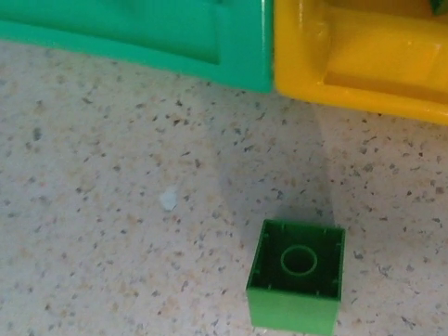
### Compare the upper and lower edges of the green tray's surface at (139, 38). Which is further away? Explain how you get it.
Normal (right, down, forward): (-0.35, 0.63, -0.69)
Result: The lower edge.

